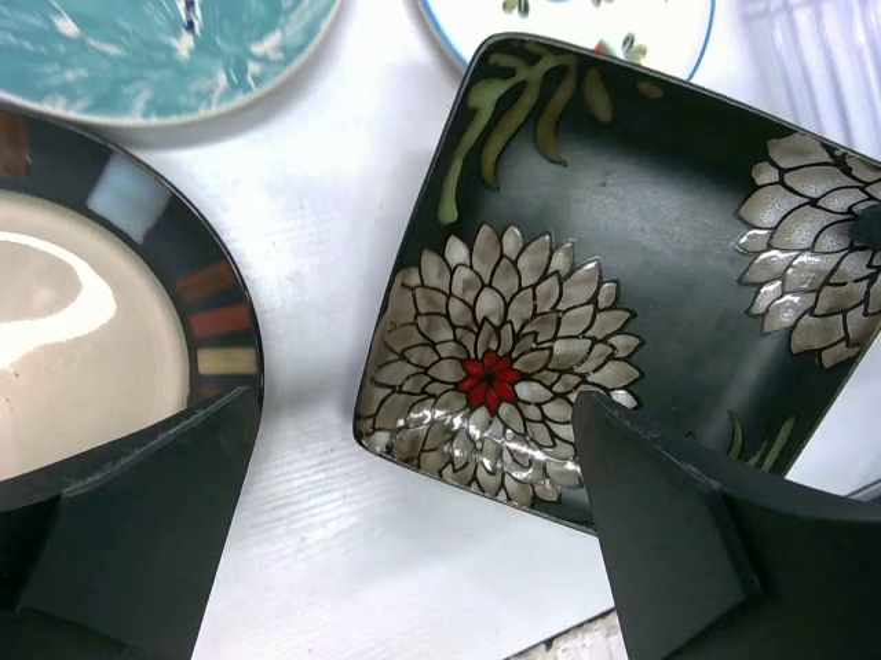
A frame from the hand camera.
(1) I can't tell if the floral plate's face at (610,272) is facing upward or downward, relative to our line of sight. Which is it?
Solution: downward
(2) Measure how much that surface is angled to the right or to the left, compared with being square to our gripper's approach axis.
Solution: 5° to the left
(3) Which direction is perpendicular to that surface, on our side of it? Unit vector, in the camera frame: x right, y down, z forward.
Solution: (-0.08, 0.34, -0.94)
